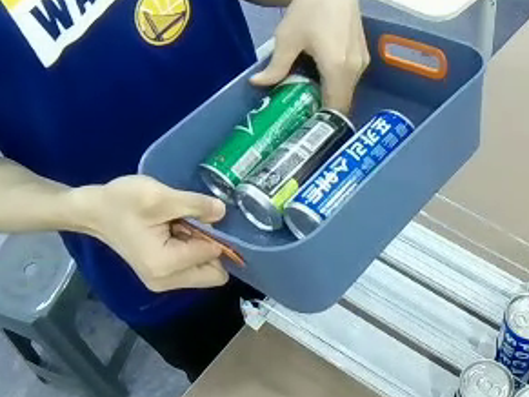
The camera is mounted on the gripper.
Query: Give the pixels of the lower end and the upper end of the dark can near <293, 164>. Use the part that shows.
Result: <244, 215> and <343, 114>
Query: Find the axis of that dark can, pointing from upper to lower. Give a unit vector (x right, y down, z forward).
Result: (-0.64, 0.68, -0.35)
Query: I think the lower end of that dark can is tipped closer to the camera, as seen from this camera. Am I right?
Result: Yes
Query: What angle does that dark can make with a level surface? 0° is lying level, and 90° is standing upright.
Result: 0 degrees
